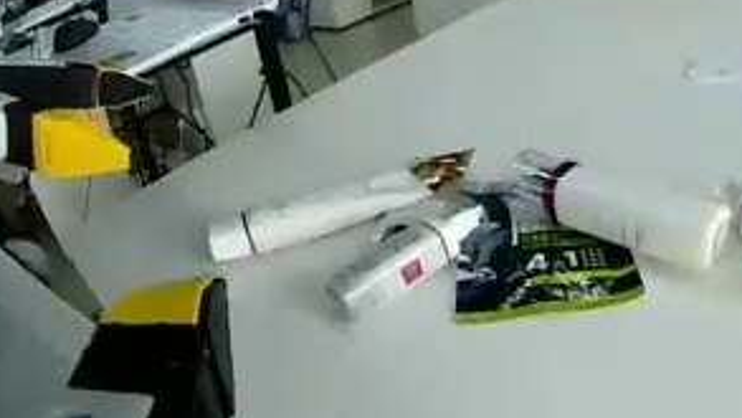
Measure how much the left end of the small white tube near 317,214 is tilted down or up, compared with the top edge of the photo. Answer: Down by 17 degrees.
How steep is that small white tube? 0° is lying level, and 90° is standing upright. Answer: 5 degrees.
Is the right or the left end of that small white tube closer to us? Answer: Left.
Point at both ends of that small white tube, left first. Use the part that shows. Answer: 209,246 and 425,179
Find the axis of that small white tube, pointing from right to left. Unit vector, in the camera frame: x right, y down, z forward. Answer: (-0.91, 0.32, -0.25)
